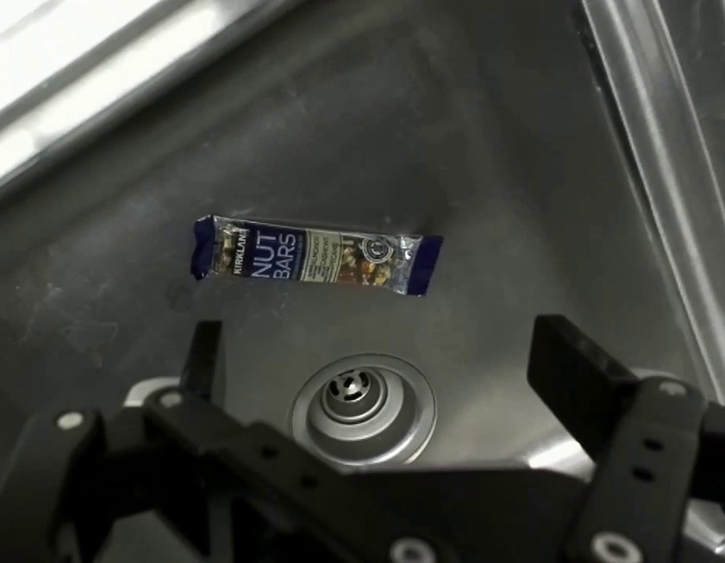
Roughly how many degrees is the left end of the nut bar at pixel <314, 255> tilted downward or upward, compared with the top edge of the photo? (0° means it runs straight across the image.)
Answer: upward by 6 degrees
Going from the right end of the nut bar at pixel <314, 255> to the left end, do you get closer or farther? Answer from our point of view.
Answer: closer
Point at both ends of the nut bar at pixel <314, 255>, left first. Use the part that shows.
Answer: <192, 243> and <439, 268>
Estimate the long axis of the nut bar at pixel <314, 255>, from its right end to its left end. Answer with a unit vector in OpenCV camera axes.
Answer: x=-0.93, y=-0.09, z=-0.35
